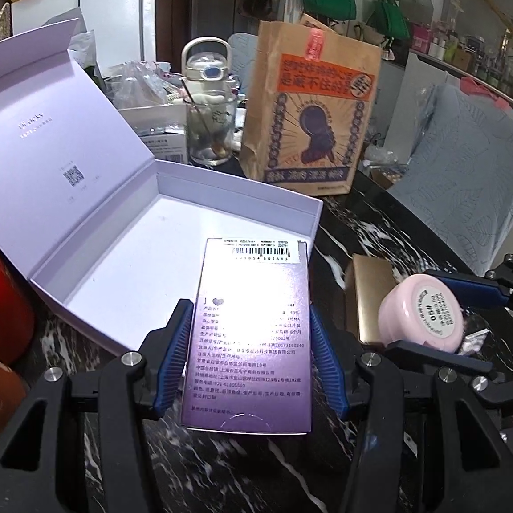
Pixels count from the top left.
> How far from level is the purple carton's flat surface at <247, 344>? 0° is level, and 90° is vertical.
9°
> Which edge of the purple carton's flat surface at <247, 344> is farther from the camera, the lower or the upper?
upper
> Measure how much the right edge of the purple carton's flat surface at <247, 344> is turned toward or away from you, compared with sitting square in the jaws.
2° toward
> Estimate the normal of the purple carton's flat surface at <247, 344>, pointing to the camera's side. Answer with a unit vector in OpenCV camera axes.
[0.01, -0.53, -0.85]
